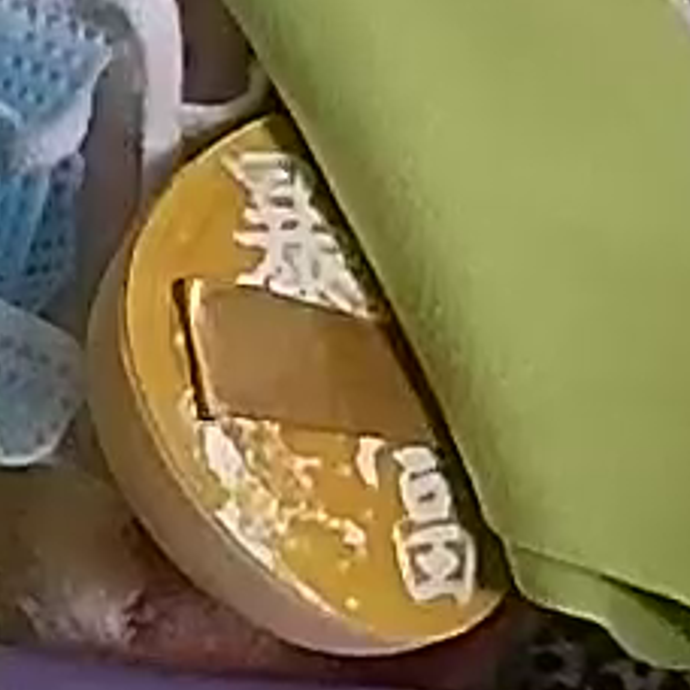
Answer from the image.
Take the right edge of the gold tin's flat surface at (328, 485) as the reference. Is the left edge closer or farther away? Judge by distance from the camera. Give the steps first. Normal (right, down, forward): (0.65, -0.32, -0.69)
Result: Closer
